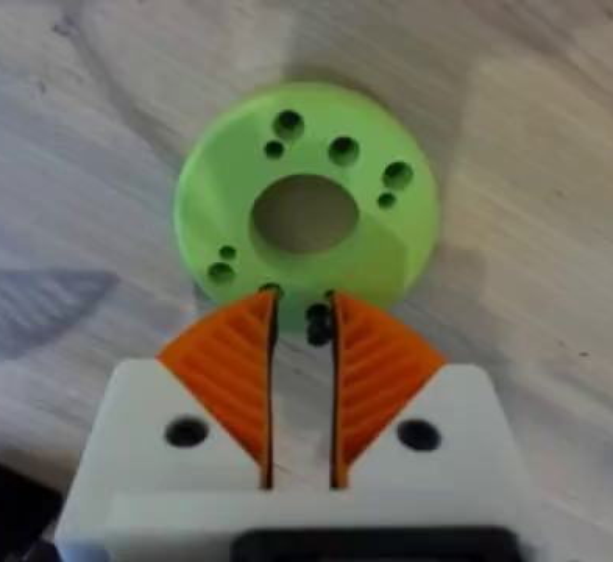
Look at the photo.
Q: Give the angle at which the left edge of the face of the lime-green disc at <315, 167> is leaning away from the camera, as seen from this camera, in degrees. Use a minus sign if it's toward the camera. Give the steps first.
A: Normal (right, down, forward): x=0.01, y=0.49, z=-0.87
Result: -2
